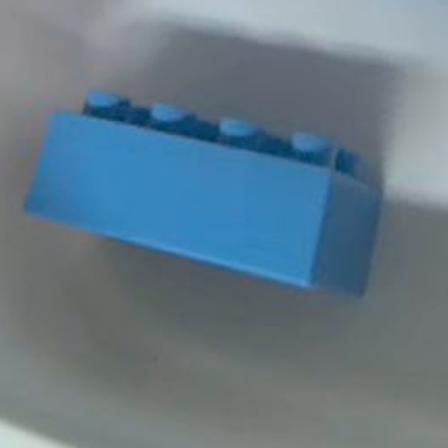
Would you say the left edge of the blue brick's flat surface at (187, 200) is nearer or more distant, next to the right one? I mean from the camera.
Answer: more distant
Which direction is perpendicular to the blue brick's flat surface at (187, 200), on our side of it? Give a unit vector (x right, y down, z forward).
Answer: (-0.43, -0.11, -0.90)
